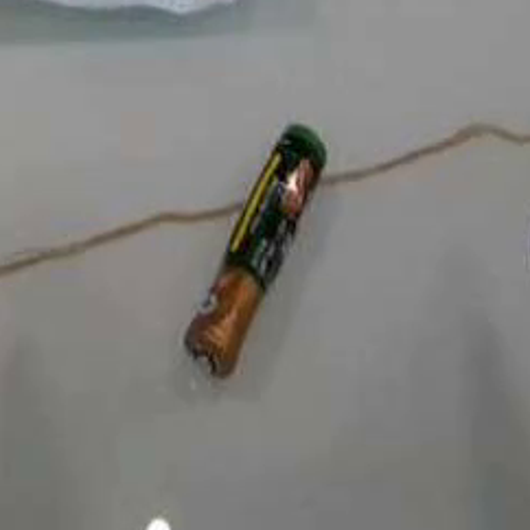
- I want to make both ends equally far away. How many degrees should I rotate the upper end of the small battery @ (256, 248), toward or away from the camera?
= turn it toward the camera by 31 deg
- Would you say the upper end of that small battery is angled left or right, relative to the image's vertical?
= right
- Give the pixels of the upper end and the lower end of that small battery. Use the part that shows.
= (311, 131) and (202, 363)
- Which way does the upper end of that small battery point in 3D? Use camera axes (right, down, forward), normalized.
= (0.45, -0.74, 0.50)
